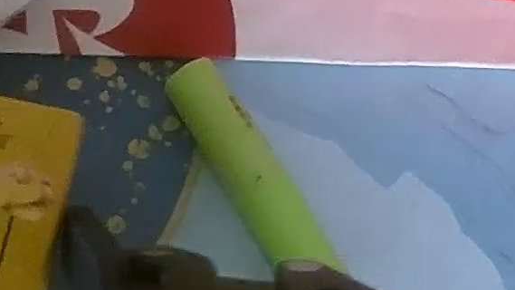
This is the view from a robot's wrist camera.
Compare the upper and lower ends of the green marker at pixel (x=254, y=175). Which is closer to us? lower
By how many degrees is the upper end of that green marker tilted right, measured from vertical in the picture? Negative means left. -33
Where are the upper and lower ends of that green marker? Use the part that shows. (x=182, y=66) and (x=322, y=285)
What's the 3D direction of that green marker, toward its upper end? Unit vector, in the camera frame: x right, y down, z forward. [-0.55, -0.79, 0.27]
